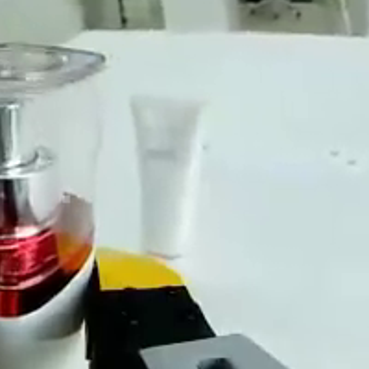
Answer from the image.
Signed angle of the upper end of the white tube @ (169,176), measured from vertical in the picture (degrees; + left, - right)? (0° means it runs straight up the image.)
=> -2
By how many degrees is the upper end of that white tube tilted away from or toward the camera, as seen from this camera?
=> Toward by 32°.
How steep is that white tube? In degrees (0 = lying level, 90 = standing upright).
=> 84°.
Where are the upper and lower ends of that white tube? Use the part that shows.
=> (169,94) and (164,257)
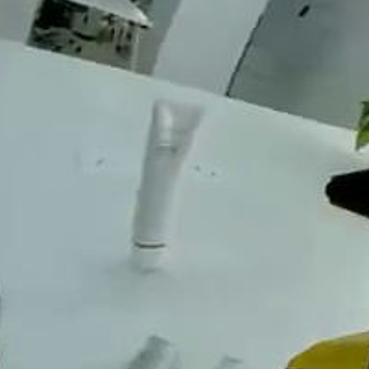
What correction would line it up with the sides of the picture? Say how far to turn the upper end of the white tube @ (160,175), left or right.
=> Turn it left by 13°.
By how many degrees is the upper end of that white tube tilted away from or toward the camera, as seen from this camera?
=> Toward by 23°.
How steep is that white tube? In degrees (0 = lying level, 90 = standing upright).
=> 87°.
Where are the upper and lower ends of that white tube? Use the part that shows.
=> (181,99) and (146,252)
